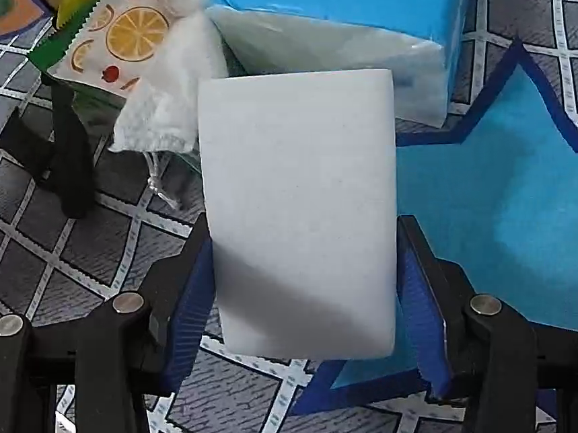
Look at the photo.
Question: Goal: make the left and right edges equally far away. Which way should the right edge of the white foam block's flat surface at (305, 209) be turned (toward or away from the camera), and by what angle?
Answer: turn it 7 degrees away from the camera

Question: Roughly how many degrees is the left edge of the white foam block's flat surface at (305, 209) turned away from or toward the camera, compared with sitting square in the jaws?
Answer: 7 degrees away from the camera

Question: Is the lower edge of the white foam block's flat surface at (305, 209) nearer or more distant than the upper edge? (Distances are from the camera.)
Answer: more distant

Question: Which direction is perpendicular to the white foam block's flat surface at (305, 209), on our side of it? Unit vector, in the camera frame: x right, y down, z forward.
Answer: x=-0.17, y=0.16, z=-0.97

